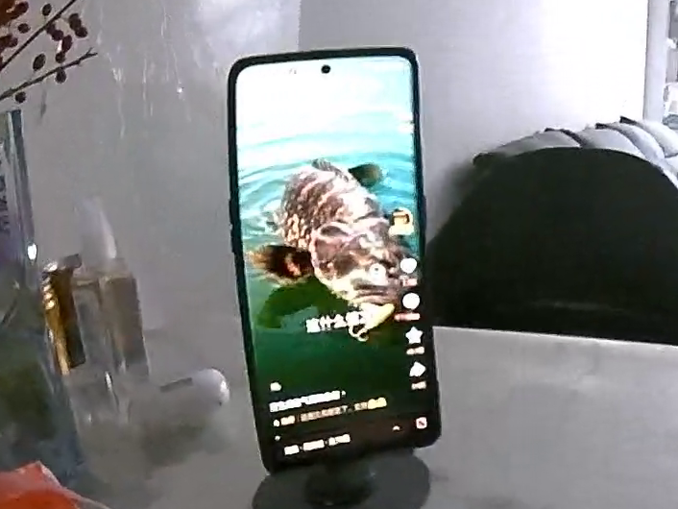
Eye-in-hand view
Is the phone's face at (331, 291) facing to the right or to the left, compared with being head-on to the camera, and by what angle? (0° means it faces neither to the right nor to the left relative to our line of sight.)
2° right
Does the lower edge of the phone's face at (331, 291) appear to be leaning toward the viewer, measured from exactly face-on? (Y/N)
N
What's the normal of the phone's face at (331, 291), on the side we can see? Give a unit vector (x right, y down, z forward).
(0.05, 0.11, -0.99)
